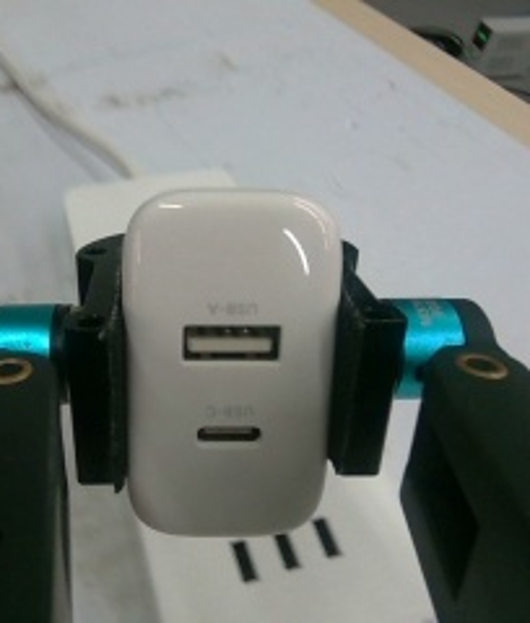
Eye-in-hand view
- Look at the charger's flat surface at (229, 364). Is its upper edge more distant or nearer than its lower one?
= nearer
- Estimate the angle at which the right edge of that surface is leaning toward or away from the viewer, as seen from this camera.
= away from the viewer by 7 degrees
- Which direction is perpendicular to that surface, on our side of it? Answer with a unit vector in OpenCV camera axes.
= (0.18, 0.19, -0.97)
